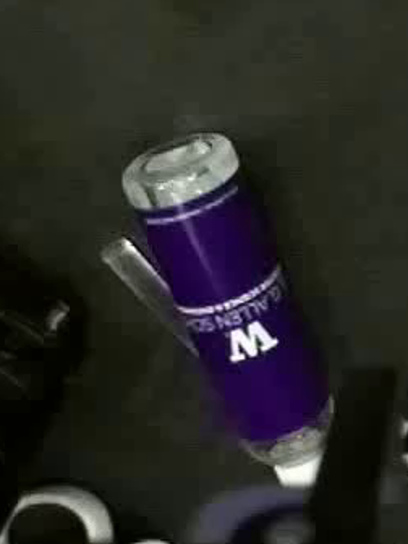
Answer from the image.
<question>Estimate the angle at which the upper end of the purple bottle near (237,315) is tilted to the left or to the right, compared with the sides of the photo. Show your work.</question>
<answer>Ends: upper (163,145); lower (311,481)
Result: to the left by 24 deg</answer>
